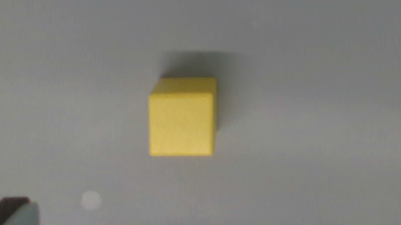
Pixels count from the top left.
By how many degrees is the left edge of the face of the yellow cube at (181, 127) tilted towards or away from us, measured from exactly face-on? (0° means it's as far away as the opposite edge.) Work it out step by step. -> Normal (right, down, forward): x=-0.07, y=0.27, z=-0.96
Result: 6 degrees away from us
